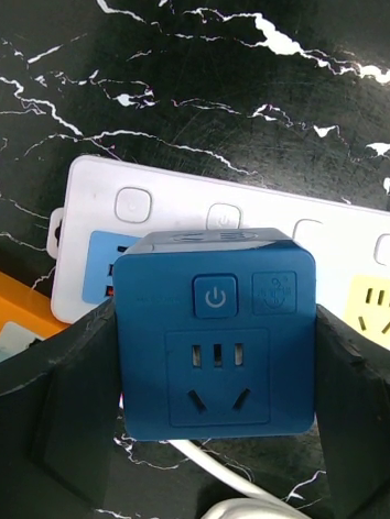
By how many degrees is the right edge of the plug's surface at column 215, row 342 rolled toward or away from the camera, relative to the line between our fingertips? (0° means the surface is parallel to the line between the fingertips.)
Away by 2°
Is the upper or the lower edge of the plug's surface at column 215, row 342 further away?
Lower
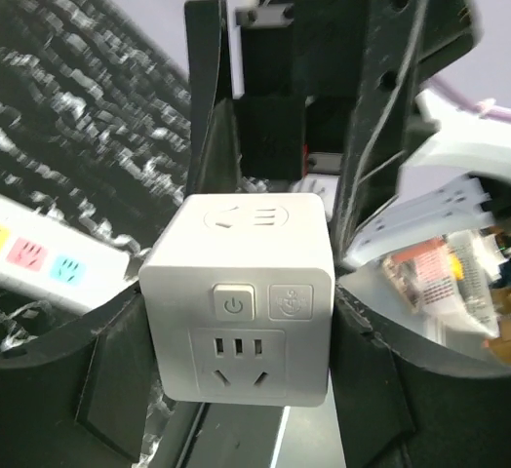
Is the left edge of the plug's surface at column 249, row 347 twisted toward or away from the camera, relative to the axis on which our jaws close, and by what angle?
Away by 5°
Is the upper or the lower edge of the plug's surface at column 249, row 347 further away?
Lower
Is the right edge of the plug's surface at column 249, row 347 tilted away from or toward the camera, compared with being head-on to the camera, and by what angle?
Toward by 7°
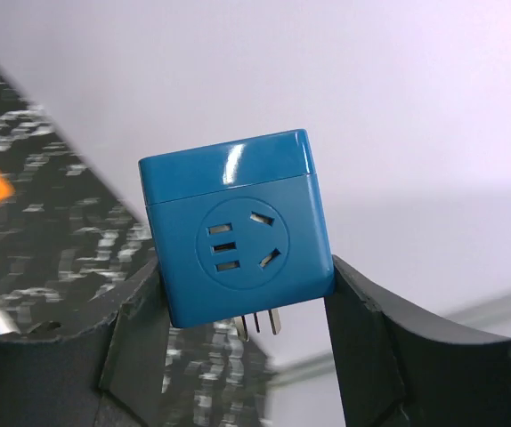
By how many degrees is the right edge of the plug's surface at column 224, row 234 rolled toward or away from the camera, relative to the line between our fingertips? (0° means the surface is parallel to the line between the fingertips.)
Away by 5°
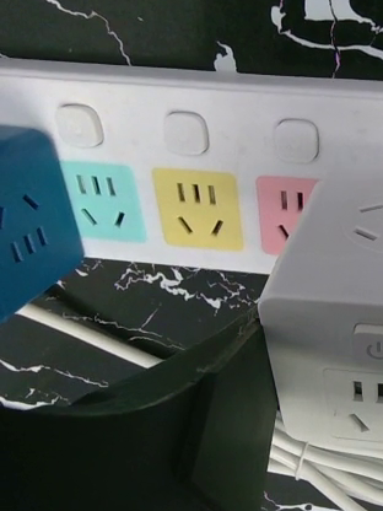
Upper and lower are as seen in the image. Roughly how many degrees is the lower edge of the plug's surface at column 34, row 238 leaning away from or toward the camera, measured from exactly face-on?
Away by 7°
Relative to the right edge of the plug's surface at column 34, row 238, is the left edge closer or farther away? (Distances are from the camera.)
Closer
